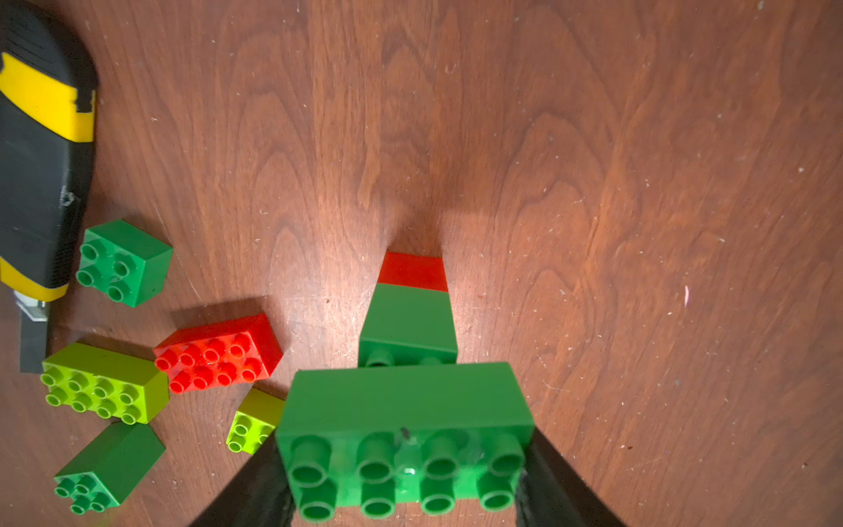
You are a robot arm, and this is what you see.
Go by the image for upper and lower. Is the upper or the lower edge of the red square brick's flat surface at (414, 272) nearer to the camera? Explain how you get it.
Normal (right, down, forward): [0.13, -0.92, -0.37]
Result: Lower.
